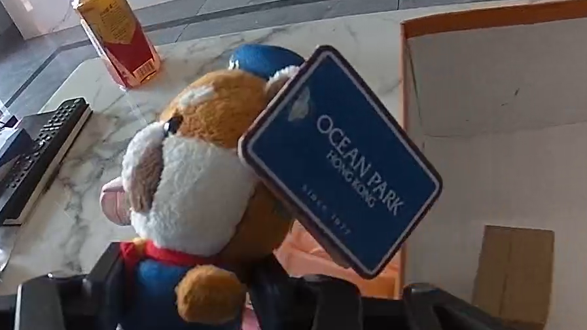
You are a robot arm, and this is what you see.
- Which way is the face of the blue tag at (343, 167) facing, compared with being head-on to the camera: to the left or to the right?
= to the right
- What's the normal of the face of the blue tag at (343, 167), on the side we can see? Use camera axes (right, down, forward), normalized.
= [0.38, 0.13, -0.91]
